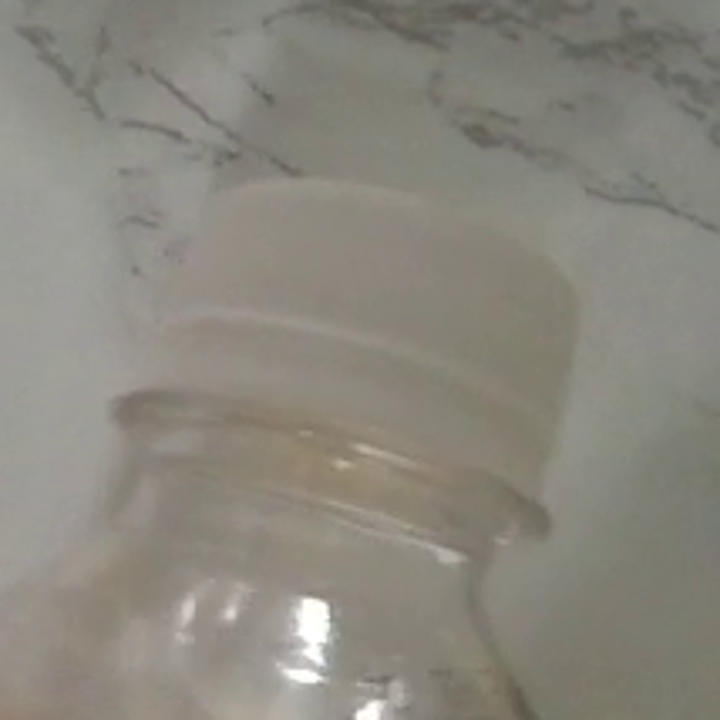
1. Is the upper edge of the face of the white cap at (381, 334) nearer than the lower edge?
no
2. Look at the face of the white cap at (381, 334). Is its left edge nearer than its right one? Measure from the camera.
yes
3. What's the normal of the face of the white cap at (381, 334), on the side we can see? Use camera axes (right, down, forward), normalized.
x=0.14, y=-0.20, z=-0.97
